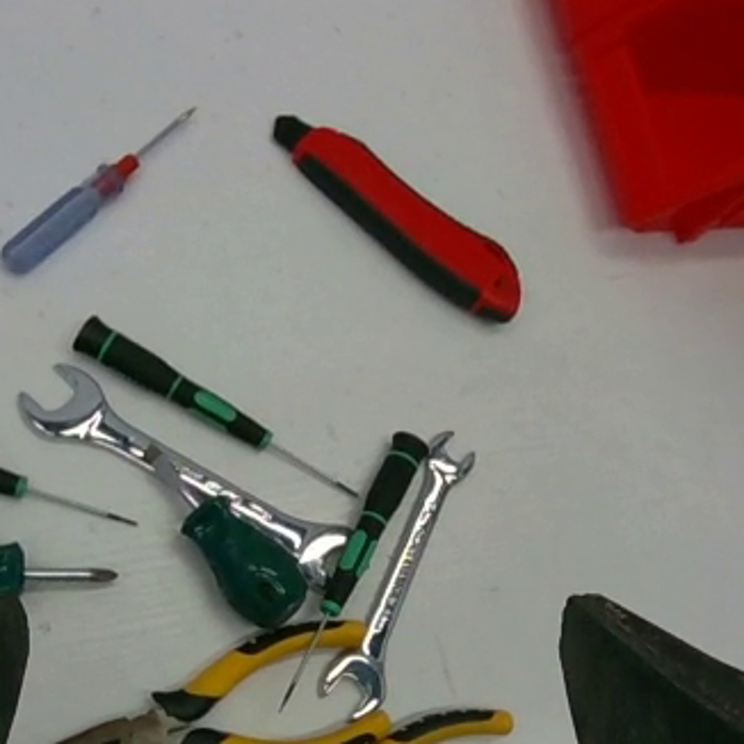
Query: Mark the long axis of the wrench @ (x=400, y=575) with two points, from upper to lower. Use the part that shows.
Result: (x=456, y=434) and (x=343, y=716)
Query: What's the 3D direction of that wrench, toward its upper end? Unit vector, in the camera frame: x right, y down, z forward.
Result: (0.36, -0.78, 0.51)
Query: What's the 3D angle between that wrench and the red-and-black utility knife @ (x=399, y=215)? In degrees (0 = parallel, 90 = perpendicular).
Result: 75 deg
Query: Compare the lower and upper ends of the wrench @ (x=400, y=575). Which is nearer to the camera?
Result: The lower end
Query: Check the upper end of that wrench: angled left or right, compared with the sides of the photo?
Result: Right
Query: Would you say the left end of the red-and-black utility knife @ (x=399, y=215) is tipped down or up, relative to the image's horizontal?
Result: Up
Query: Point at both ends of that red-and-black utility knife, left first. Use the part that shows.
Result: (x=279, y=115) and (x=515, y=312)
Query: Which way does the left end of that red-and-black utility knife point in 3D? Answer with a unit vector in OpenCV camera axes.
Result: (-0.77, -0.64, 0.07)
